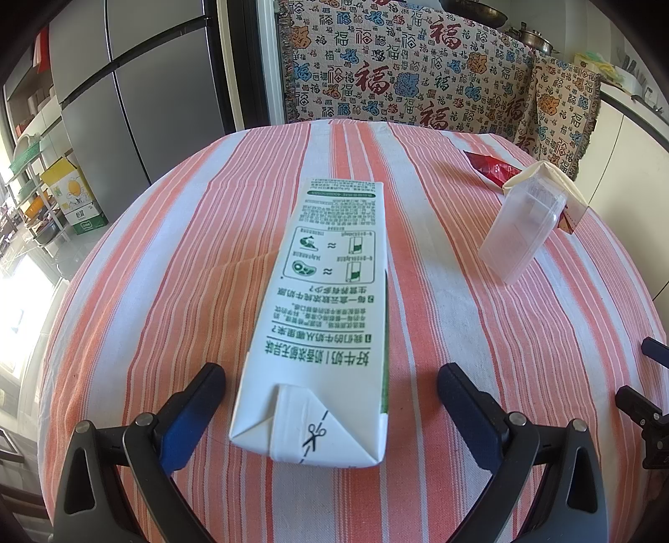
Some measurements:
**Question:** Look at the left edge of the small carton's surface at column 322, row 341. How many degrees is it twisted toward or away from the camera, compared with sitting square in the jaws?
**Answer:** 2 degrees away

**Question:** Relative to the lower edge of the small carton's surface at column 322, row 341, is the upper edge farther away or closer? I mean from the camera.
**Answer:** Farther away

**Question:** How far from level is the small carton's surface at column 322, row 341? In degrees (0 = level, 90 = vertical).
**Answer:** 3 degrees

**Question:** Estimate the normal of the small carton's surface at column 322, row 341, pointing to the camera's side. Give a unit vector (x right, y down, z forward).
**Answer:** (0.00, -0.60, -0.80)

